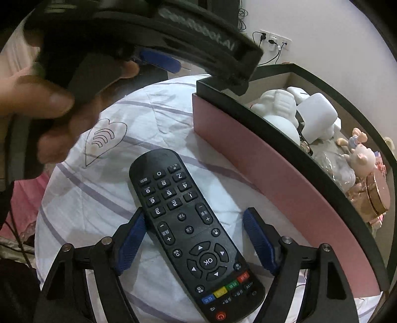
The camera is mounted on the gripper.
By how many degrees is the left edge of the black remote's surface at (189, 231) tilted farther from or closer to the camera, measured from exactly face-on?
0 deg
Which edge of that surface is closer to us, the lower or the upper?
lower
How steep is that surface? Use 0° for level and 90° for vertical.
2 deg
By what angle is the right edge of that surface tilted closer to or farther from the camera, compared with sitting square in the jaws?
2 deg farther
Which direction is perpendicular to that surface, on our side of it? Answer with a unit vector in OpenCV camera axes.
(0.05, -0.57, -0.82)
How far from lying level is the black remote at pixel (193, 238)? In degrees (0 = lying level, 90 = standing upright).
1 deg
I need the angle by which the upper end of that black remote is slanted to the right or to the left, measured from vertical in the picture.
33 deg left
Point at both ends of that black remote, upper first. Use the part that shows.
(145, 153) and (249, 314)
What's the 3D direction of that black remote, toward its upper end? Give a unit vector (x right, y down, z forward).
(-0.53, -0.71, 0.46)
